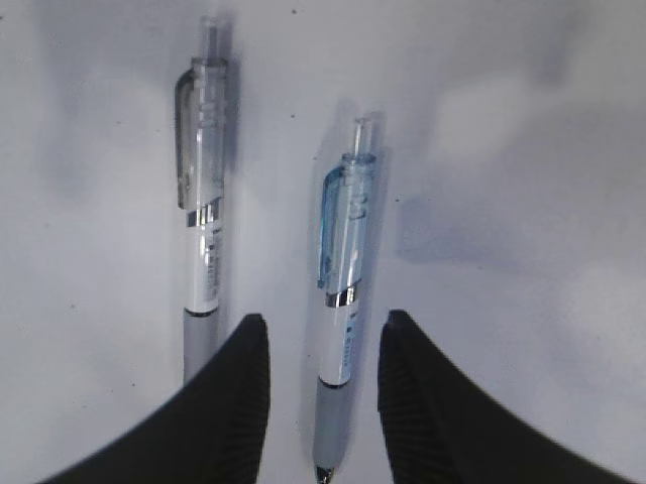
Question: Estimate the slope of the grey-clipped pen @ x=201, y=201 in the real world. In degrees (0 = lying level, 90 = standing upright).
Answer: 1°.

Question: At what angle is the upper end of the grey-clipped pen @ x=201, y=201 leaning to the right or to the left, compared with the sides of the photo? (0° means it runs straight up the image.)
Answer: 0°.

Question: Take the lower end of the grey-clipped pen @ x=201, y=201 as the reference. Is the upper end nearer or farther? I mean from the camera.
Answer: Nearer.

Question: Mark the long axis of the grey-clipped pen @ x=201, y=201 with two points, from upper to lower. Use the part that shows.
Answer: x=200, y=16 and x=201, y=380

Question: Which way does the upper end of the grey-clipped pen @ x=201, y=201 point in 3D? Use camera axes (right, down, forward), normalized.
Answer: [0.08, -0.92, -0.38]

